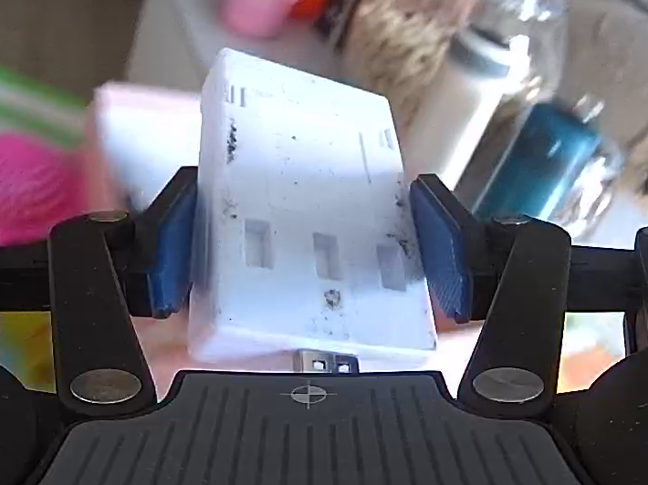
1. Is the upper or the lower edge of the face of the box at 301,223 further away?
upper
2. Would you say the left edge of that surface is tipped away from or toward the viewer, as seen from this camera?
toward
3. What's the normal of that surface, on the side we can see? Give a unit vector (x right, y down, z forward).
(0.33, -0.54, -0.78)
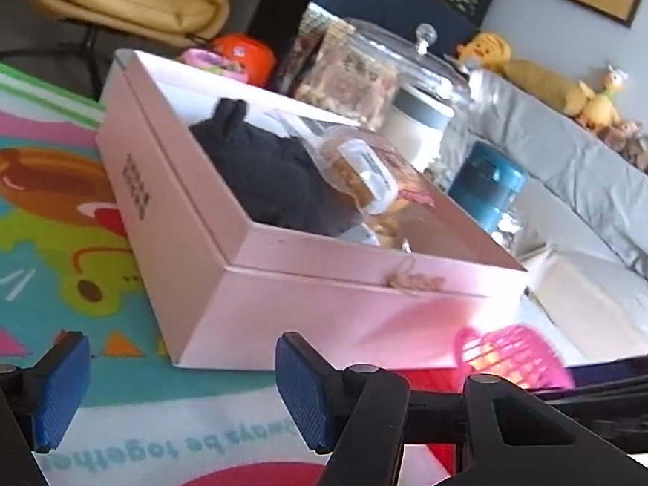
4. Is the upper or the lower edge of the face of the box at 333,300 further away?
lower
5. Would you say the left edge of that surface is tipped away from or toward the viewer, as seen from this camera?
toward
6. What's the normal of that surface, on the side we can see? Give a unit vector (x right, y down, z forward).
(0.48, 0.54, -0.69)
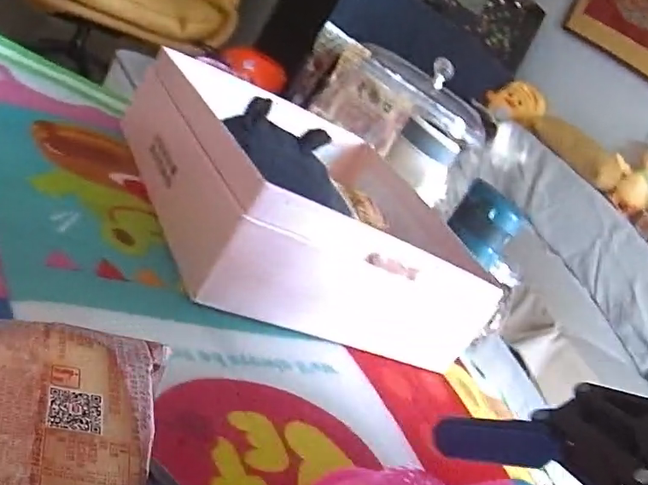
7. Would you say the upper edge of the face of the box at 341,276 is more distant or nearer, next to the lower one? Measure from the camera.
nearer
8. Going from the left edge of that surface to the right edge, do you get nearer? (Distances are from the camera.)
nope
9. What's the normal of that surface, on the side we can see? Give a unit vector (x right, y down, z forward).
(0.43, 0.53, -0.74)
